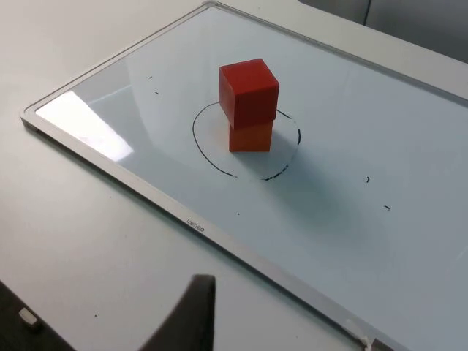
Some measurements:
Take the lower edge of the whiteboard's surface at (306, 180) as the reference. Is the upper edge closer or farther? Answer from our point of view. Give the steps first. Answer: Normal (right, down, forward): [0.03, -0.68, -0.74]
Result: farther
